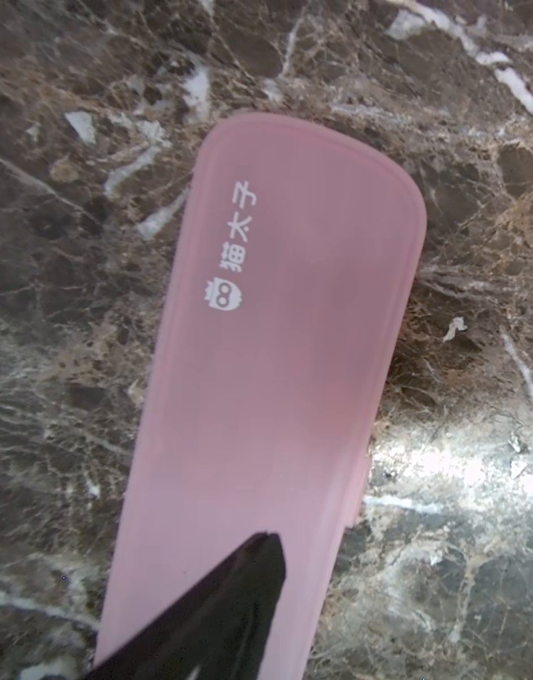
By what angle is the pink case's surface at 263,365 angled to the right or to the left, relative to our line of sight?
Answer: 21° to the left.
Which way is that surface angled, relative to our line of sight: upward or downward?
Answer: Downward.
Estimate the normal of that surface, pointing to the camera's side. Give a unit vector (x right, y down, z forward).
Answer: (-0.35, 0.16, -0.92)
